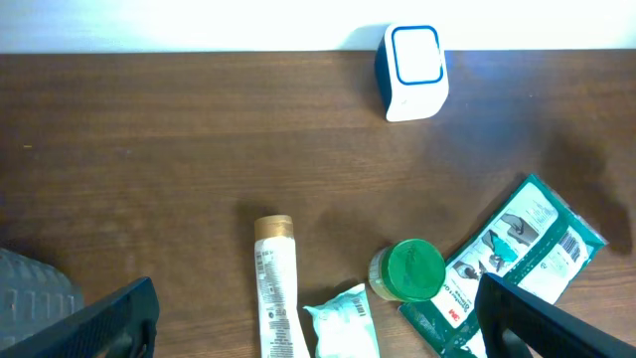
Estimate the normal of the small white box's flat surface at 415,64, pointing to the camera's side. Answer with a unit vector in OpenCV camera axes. x=0.16, y=-0.06, z=-0.99
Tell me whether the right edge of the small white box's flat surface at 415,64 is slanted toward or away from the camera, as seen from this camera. Away.
